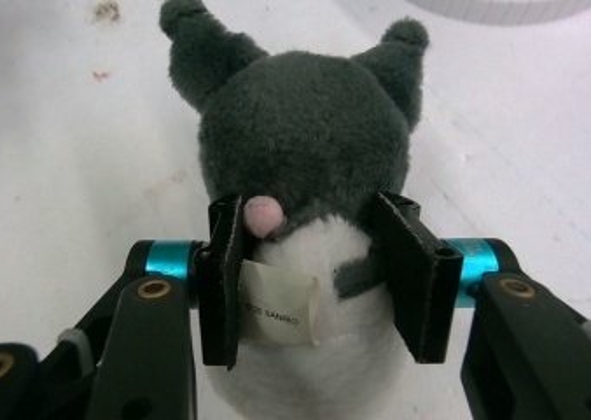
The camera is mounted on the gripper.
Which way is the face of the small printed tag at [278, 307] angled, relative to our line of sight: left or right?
left
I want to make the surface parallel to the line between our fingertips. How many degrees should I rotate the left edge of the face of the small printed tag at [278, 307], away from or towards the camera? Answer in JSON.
{"turn": "towards", "degrees": 24}
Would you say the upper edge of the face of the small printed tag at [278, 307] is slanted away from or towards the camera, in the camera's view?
towards
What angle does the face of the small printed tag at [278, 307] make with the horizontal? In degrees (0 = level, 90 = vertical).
37 deg
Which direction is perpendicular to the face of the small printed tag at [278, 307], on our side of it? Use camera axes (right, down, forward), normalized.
[-0.34, 0.17, -0.93]
